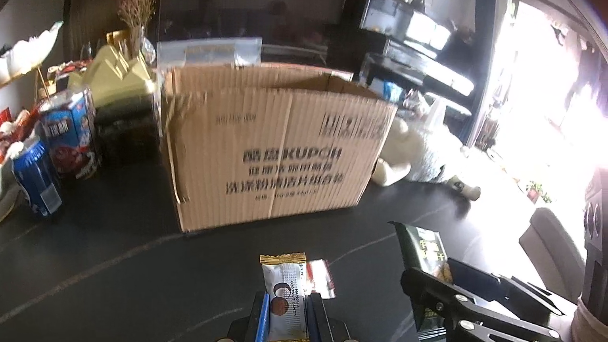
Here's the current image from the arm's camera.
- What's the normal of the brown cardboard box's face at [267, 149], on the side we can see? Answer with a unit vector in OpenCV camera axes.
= [0.39, 0.57, -0.72]
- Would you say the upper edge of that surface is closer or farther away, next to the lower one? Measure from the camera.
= Closer
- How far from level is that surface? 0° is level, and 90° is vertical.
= 89°
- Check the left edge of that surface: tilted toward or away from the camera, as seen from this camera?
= Toward the camera
